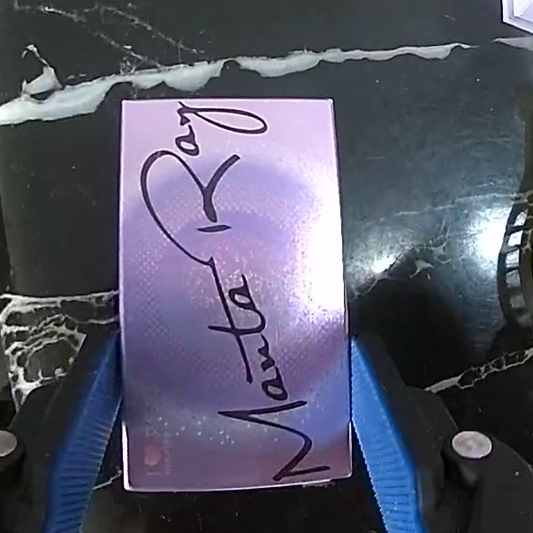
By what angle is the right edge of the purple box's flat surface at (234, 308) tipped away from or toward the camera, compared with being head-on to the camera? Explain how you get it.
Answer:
Normal (right, down, forward): (0.13, -0.09, -0.99)
Result: away from the camera by 4°
